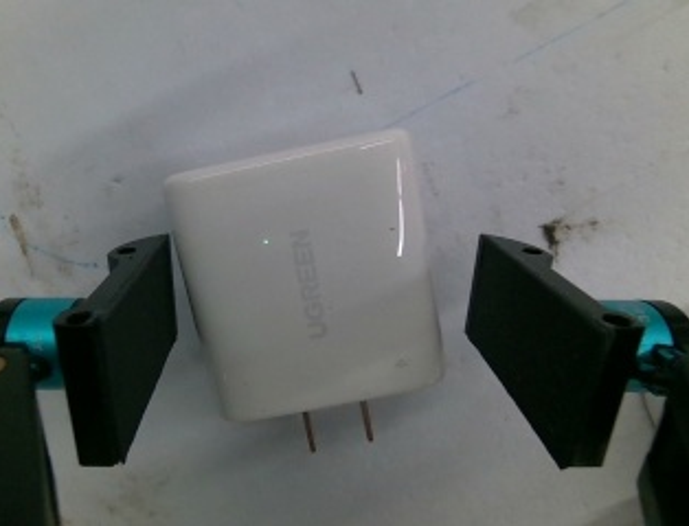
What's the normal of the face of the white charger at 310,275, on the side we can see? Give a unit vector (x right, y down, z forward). (0.12, 0.16, -0.98)
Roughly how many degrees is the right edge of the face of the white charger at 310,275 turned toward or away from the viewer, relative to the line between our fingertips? Toward the viewer by 1°.
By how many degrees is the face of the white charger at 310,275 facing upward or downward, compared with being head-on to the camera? Downward by 11°.
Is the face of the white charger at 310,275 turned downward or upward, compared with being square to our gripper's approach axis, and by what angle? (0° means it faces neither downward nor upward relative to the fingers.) Upward by 8°.
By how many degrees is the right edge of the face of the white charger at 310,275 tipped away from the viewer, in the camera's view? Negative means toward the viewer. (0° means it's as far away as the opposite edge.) 3
